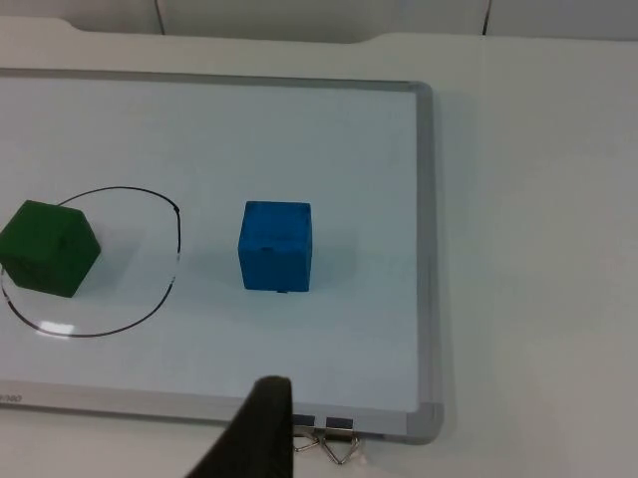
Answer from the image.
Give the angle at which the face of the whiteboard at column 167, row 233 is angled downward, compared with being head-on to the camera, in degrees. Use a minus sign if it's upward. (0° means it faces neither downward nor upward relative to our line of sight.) -43
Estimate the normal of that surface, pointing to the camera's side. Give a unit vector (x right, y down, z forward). [-0.03, -0.66, -0.75]
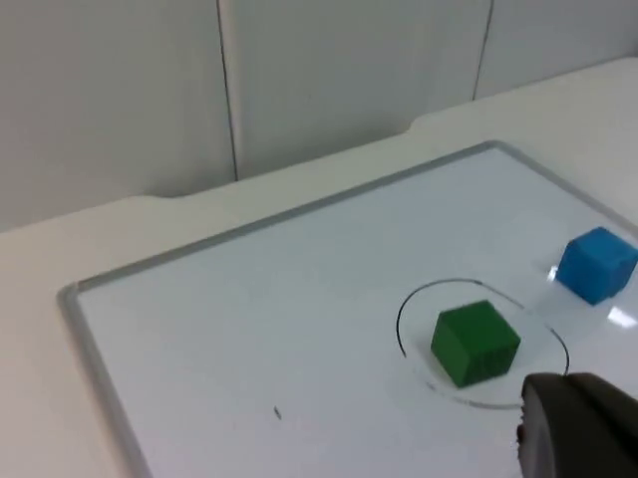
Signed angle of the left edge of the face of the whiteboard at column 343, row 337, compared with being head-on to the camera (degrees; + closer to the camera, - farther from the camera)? 3
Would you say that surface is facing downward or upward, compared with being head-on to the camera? Up
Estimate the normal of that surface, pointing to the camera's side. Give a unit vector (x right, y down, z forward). [0.01, -0.77, -0.64]
